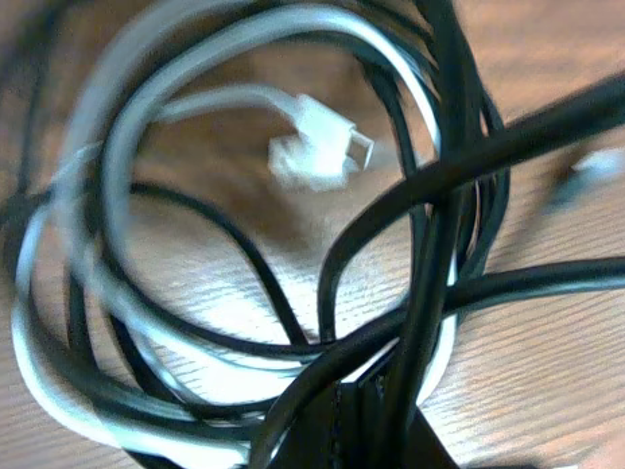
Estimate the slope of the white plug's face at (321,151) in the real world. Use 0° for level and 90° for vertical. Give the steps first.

Normal (right, down, forward): [0.18, 0.22, -0.96]
Up: [0.18, 0.19, -0.96]
Result: 1°

